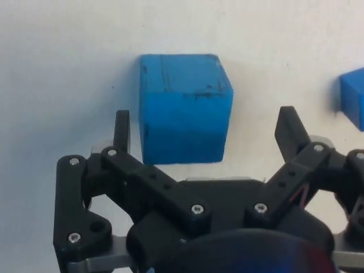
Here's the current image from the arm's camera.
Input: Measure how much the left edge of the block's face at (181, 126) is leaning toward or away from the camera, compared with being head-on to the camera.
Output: Toward by 7 degrees
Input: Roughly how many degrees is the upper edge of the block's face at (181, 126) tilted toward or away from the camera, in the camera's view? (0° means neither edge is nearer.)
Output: Toward by 29 degrees
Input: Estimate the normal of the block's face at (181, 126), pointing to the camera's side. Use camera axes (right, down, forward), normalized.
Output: [0.11, 0.51, -0.86]
